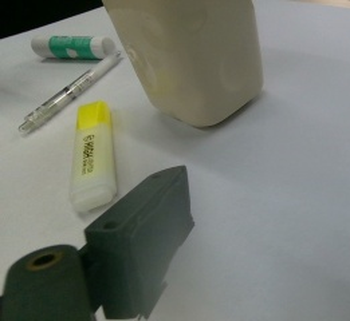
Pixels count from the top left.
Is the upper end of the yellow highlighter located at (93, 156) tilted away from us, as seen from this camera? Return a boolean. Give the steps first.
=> Ends: upper (93, 100); lower (93, 211)
Axis, lower to upper (right, down, forward): x=-0.18, y=-0.60, z=0.78
Result: True
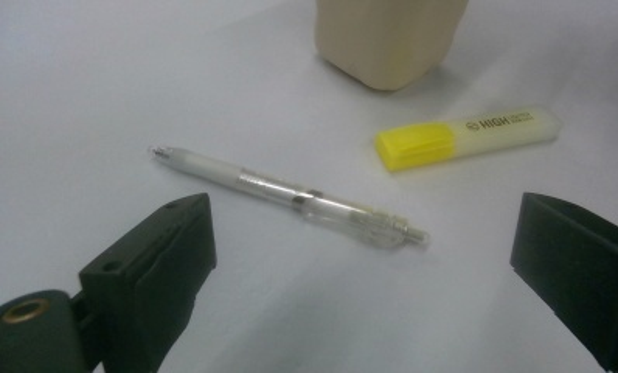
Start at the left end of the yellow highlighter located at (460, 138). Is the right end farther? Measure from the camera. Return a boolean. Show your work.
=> Ends: right (560, 118); left (377, 155)
Axis, left to right (right, down, forward): x=0.96, y=-0.21, z=0.17
Result: True
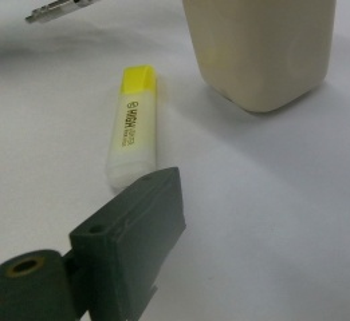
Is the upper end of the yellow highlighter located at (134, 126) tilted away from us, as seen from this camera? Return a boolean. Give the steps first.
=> Ends: upper (142, 63); lower (126, 188)
Axis, lower to upper (right, down, forward): x=-0.01, y=-0.70, z=0.71
Result: True
